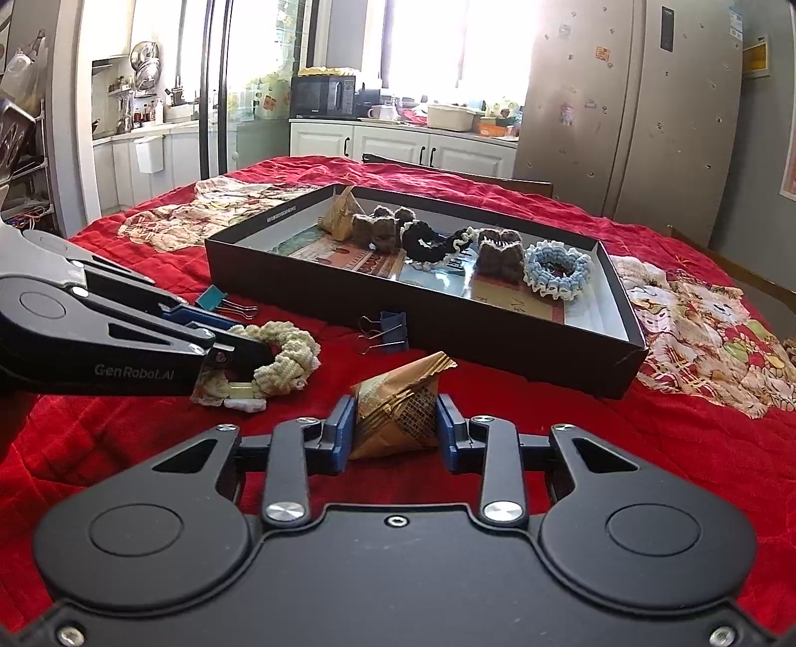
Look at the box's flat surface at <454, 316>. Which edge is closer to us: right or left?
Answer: The right edge.
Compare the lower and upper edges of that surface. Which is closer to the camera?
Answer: The upper edge.
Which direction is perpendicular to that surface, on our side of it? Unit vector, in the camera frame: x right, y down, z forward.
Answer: (-0.34, 0.48, -0.81)
